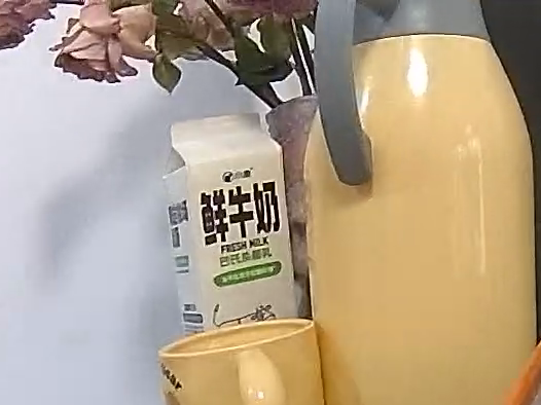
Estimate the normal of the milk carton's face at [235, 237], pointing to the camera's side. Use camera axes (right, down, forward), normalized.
x=0.30, y=-0.11, z=-0.95
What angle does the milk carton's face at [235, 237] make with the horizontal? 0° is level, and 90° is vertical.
88 degrees
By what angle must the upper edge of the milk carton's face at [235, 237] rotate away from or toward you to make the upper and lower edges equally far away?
turn it toward me by 4 degrees
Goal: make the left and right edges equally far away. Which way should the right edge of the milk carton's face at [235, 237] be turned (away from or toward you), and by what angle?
turn it toward me by 15 degrees
